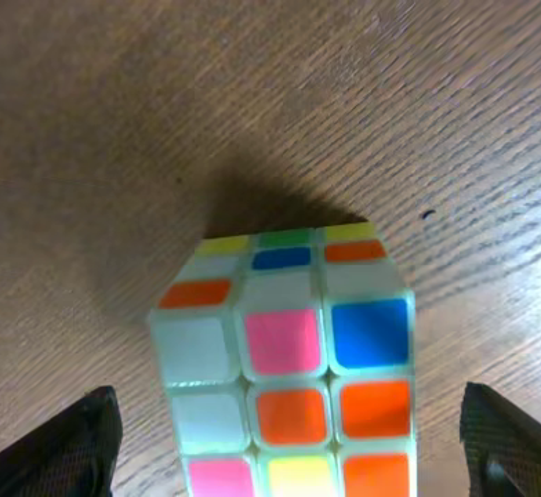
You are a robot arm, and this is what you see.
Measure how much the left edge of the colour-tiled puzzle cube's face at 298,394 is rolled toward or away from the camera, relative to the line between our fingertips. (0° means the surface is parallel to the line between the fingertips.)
away from the camera by 3 deg
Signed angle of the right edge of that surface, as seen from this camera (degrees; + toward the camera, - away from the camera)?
1
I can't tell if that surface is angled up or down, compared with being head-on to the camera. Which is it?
down
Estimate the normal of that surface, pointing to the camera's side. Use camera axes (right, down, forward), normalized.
[-0.08, 0.28, -0.96]
